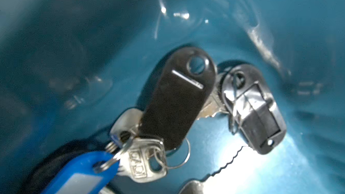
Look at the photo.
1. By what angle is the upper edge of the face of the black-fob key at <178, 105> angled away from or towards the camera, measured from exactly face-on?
12° towards the camera.
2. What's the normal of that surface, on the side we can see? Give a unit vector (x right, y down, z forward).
[-0.02, 0.16, -0.99]
